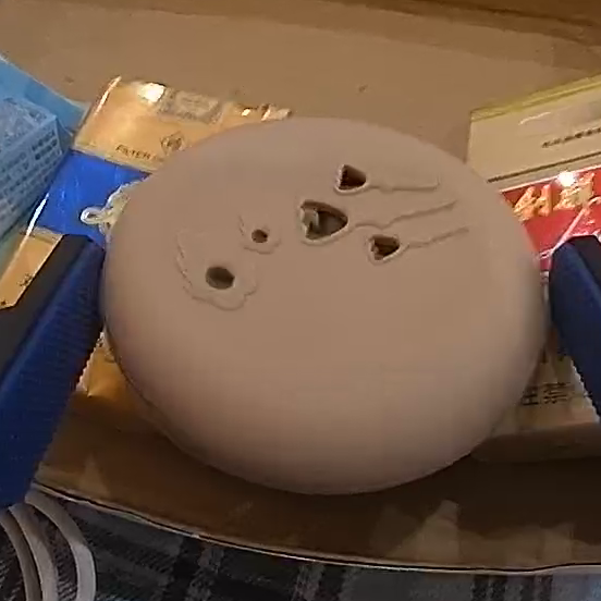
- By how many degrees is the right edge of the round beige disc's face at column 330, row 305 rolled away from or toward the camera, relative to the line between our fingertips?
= 1 degree away from the camera
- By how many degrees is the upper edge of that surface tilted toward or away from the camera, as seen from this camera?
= 29 degrees away from the camera
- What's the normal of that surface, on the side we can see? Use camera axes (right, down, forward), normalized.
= [-0.02, -0.49, -0.87]
